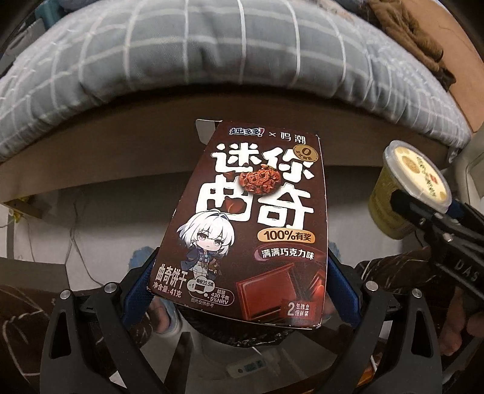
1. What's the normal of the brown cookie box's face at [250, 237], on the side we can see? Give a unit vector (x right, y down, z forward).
x=0.01, y=-0.58, z=-0.81
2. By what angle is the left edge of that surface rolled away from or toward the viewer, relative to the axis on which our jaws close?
1 degree away
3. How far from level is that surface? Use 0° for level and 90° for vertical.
20 degrees
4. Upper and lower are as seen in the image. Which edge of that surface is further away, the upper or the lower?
upper
